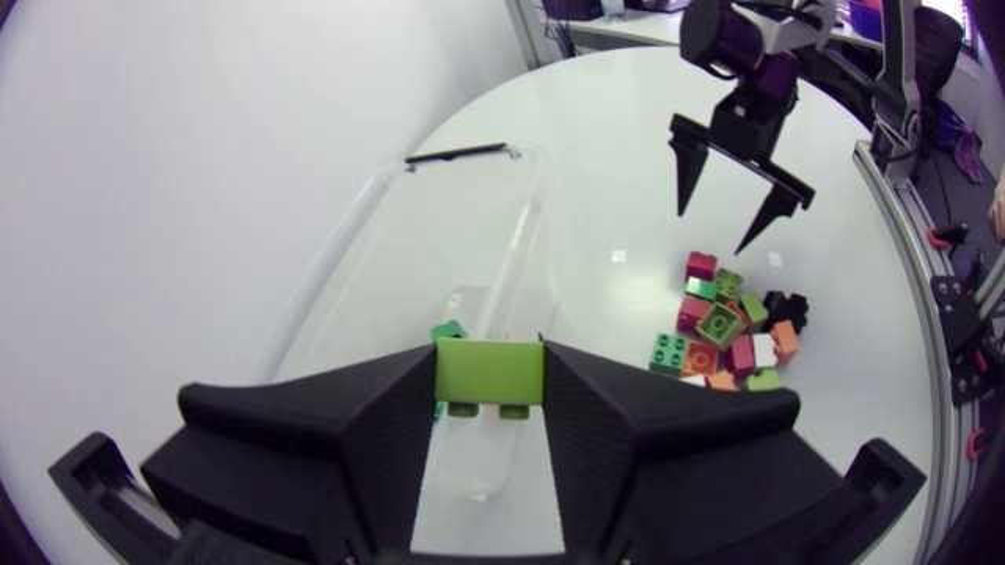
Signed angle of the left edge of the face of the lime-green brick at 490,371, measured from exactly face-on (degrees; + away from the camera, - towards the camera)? 1
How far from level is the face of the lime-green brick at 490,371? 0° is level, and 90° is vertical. 32 deg
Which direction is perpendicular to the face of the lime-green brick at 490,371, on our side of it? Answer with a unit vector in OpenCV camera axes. x=0.01, y=-0.20, z=-0.98
